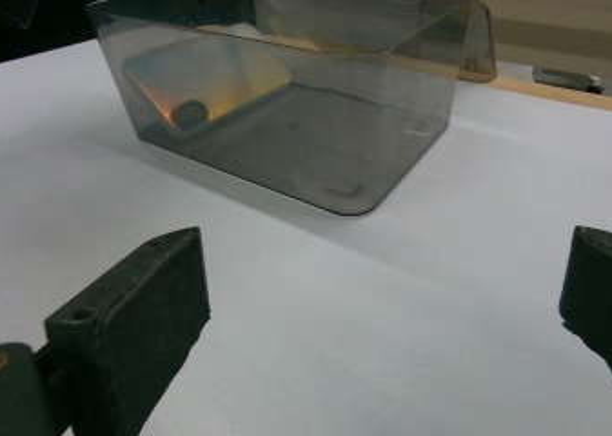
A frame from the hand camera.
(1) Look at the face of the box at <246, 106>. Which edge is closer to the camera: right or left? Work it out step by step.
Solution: Normal (right, down, forward): (-0.58, 0.55, -0.60)
Result: right
